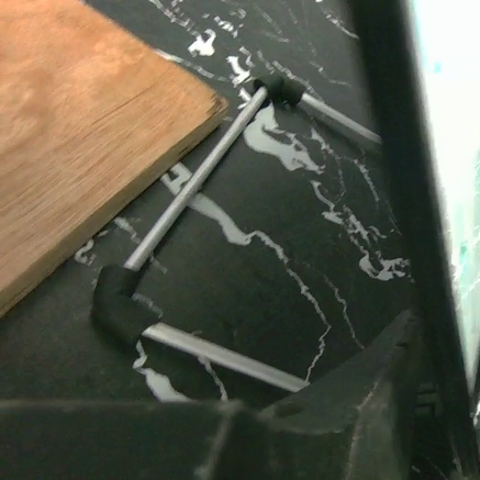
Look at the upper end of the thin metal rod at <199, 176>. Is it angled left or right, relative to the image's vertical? Right
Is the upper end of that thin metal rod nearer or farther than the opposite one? Farther
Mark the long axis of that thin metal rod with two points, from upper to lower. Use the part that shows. <266, 89> and <129, 269>
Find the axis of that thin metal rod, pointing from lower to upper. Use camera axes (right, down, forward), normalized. [0.38, -0.70, 0.60]
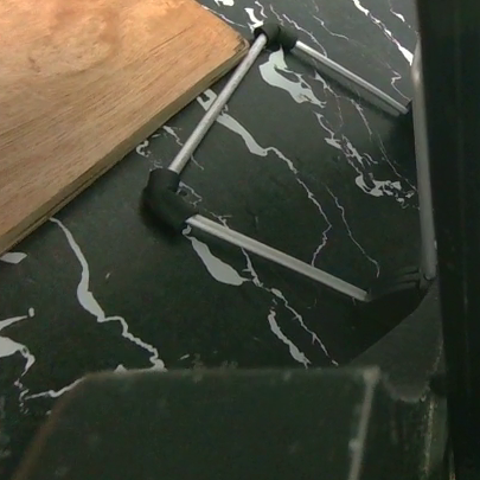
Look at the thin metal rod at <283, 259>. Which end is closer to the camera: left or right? The left end
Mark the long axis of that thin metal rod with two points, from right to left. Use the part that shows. <368, 298> and <188, 217>
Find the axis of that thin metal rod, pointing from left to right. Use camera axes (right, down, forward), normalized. [0.89, 0.44, 0.09]
